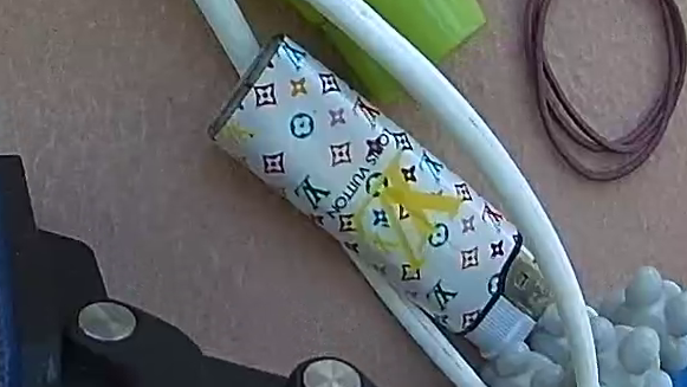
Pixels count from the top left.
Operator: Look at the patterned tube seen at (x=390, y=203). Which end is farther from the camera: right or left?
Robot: Right
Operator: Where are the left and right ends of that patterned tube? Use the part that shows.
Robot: (x=242, y=77) and (x=530, y=332)
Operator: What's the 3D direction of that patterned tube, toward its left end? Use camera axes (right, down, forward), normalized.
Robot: x=-0.73, y=-0.61, z=-0.31
